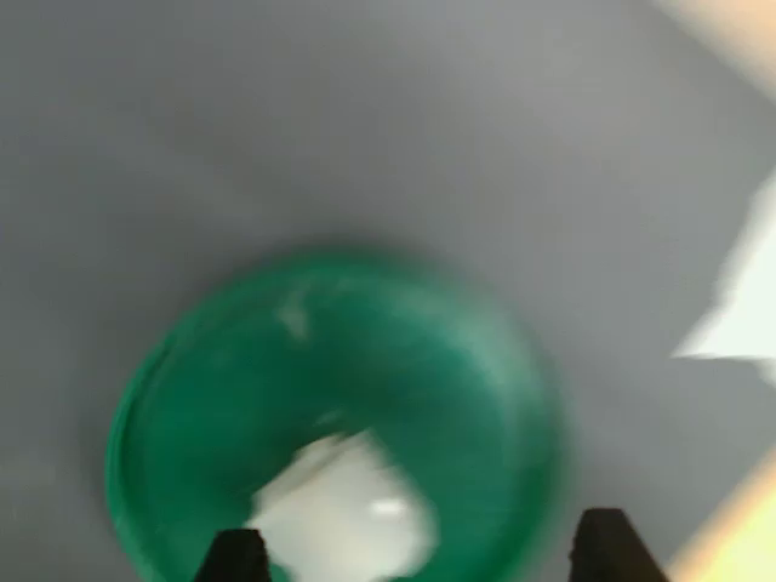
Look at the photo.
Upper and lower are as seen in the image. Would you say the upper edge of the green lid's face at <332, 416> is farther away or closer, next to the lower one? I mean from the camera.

closer

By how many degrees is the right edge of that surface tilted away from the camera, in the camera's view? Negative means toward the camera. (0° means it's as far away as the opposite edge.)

1

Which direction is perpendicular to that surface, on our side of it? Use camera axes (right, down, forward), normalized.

[0.09, 0.31, -0.95]

